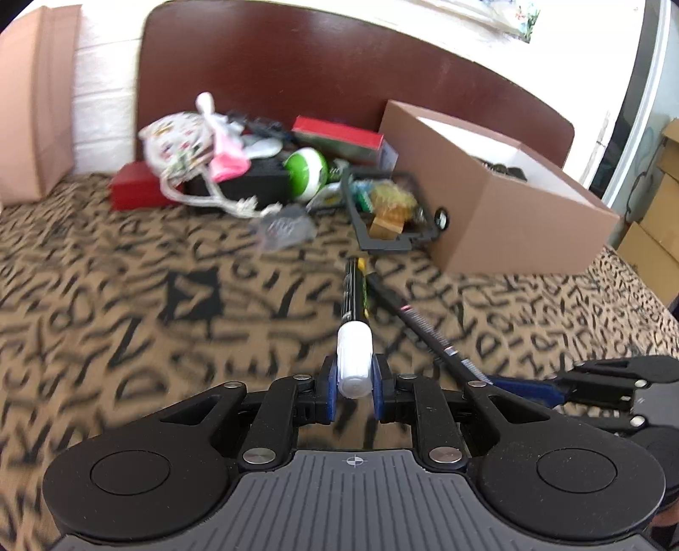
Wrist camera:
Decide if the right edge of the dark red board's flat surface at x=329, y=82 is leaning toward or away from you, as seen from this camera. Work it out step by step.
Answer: Normal (right, down, forward): (0.27, 0.60, -0.76)
Result: Away
